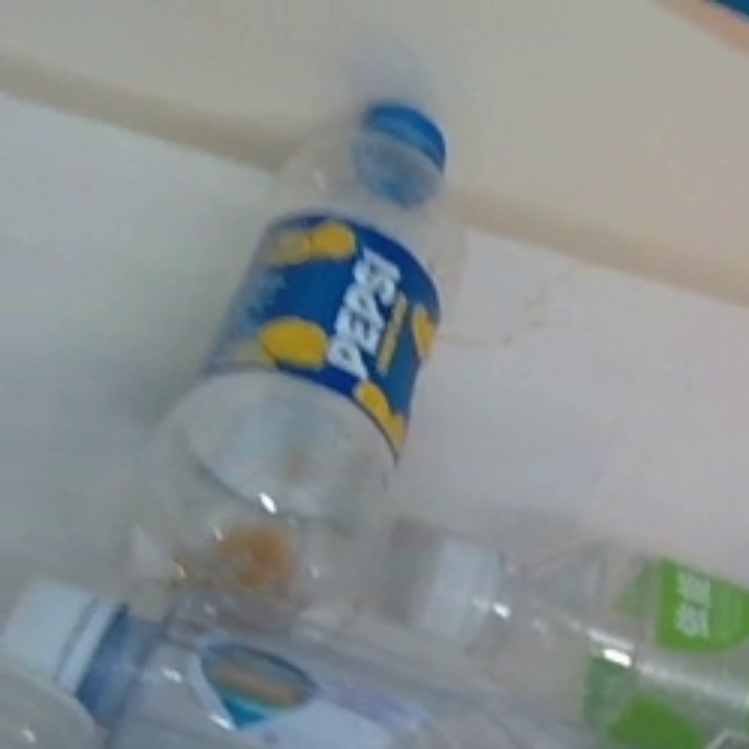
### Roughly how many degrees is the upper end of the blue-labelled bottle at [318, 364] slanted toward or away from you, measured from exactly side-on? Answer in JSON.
{"direction": "away", "degrees": 48}

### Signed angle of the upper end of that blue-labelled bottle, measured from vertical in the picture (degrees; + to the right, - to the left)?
18

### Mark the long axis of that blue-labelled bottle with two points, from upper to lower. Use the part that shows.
[404, 103] and [235, 615]

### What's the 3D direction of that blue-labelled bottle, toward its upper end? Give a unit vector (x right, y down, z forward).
(0.21, -0.66, 0.72)

